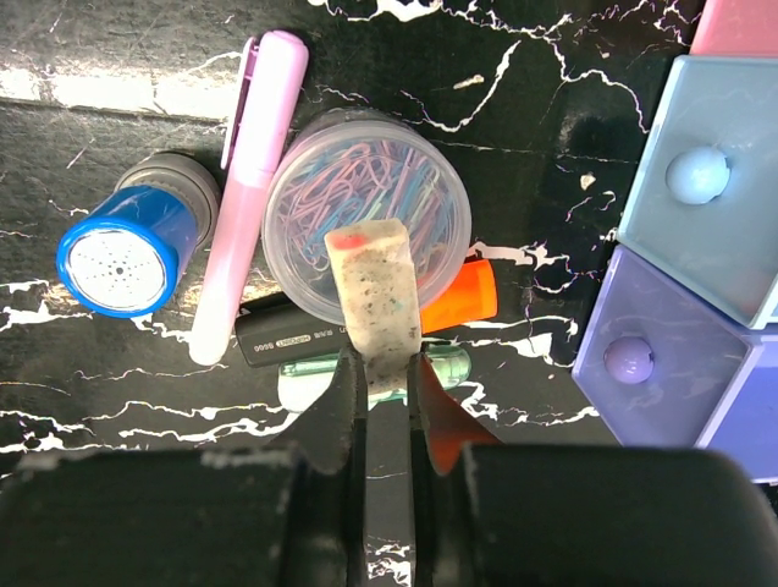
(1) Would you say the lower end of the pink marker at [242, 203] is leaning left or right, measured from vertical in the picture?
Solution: Left.
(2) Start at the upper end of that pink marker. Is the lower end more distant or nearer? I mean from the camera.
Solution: More distant.
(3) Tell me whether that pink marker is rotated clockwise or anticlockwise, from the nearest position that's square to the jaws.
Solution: Clockwise.
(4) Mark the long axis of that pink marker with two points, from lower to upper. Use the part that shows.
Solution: [208, 365] and [280, 30]
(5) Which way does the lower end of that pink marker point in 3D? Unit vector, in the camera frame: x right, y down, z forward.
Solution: (-0.32, 0.88, 0.36)
